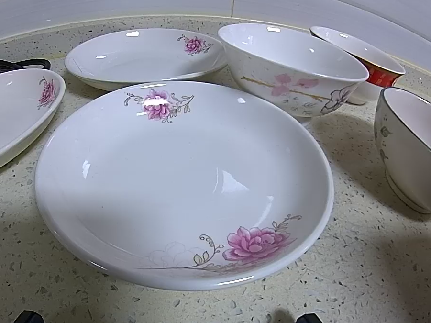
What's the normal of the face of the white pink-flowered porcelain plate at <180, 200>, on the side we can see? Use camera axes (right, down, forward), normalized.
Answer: [0.11, -0.76, -0.64]
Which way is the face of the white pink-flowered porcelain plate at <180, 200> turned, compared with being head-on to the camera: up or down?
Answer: up
